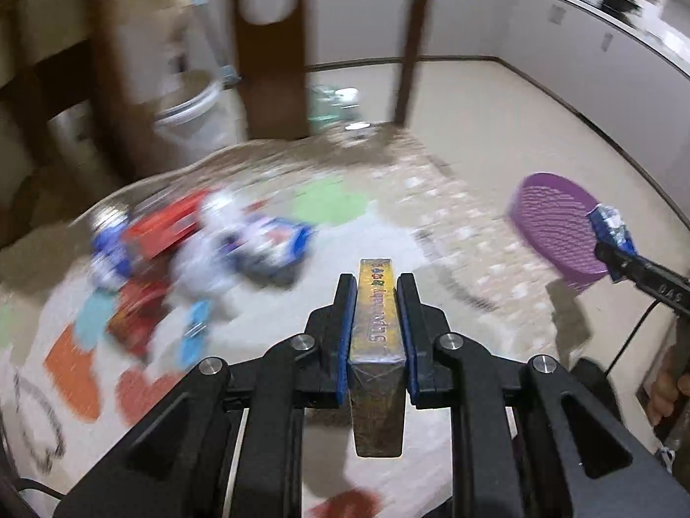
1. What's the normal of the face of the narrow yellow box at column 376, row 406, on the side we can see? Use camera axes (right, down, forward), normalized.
[-0.10, 0.45, -0.89]
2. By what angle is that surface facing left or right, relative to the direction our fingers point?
1° left
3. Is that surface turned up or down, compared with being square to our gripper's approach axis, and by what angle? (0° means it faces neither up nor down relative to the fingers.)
1° down
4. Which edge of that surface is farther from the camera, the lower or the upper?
Lower
